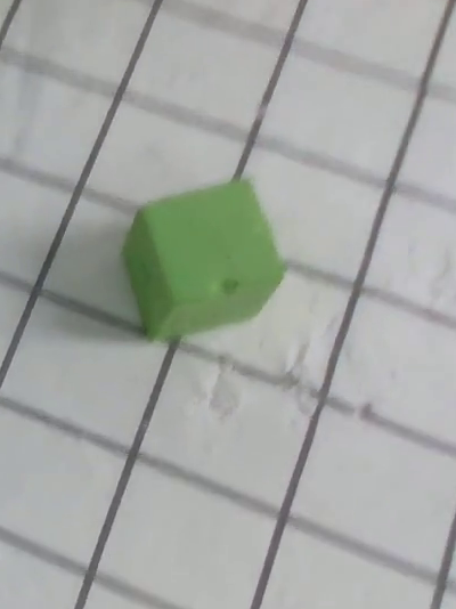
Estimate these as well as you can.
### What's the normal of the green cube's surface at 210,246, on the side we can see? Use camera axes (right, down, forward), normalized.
[0.25, -0.33, -0.91]

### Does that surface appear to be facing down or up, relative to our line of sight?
Up

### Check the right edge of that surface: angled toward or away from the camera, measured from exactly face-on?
Away

